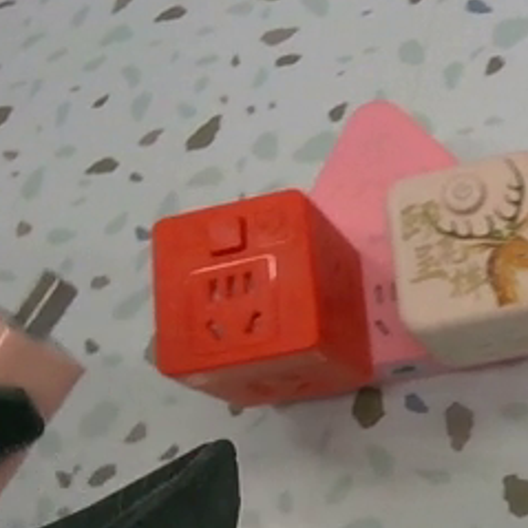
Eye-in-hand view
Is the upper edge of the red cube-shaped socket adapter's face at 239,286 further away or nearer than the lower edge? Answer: further away
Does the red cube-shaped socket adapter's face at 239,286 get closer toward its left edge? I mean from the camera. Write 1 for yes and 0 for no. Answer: 0
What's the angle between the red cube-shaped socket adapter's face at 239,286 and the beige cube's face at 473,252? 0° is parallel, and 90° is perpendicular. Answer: 2 degrees
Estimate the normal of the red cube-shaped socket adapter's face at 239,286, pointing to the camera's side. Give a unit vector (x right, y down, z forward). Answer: x=-0.41, y=-0.33, z=-0.85
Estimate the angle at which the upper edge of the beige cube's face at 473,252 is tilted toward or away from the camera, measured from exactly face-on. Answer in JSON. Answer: {"direction": "away", "degrees": 19}
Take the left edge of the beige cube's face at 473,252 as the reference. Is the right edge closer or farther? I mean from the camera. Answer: closer
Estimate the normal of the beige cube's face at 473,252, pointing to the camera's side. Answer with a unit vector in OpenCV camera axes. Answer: x=-0.41, y=-0.30, z=-0.86
